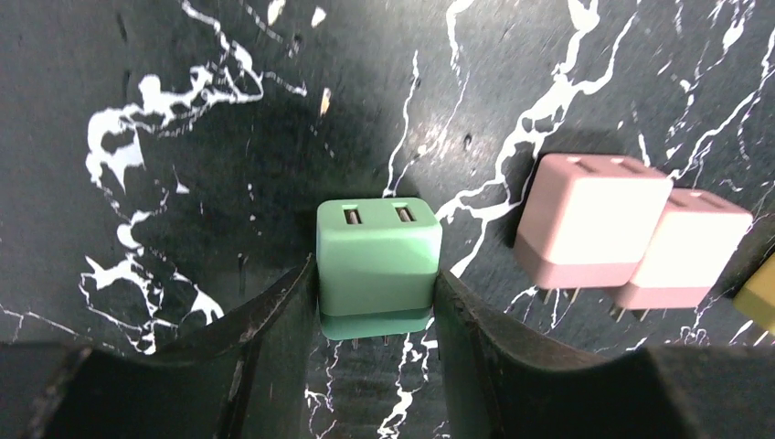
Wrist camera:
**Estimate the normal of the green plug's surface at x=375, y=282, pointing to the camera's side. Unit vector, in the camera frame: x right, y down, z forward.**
x=0.20, y=0.33, z=-0.92

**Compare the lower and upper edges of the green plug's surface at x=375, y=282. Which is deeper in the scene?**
lower

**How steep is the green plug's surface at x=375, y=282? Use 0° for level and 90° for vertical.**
12°

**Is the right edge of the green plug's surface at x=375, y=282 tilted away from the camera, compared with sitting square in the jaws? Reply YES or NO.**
YES

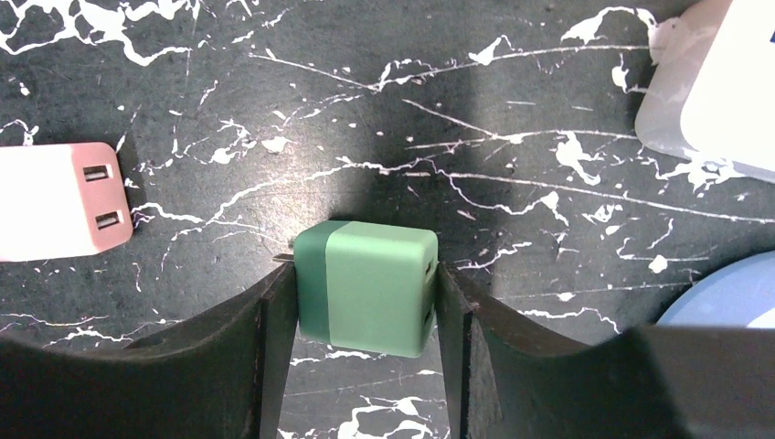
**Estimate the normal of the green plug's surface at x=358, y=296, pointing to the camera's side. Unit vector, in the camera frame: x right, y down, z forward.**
x=-0.20, y=0.24, z=-0.95

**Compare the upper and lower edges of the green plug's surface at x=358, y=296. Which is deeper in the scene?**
lower

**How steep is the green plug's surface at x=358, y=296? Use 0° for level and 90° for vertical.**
7°

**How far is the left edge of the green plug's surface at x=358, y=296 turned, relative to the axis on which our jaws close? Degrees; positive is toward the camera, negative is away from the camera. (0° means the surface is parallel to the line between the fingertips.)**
-12

